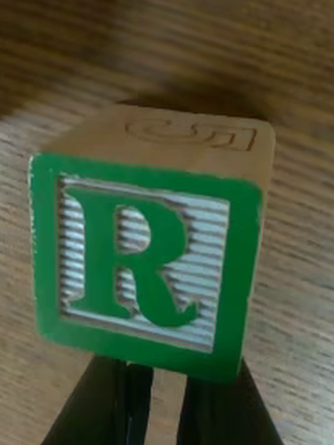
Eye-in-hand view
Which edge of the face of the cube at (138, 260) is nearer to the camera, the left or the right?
The right edge.

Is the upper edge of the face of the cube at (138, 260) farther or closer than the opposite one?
Closer.

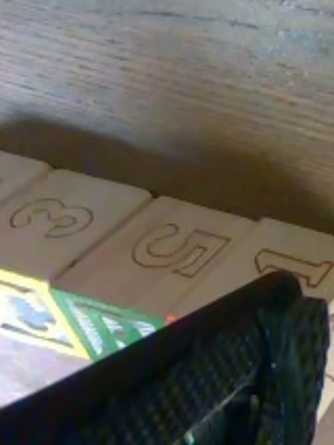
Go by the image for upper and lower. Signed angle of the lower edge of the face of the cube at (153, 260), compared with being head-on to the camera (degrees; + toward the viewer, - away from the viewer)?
42

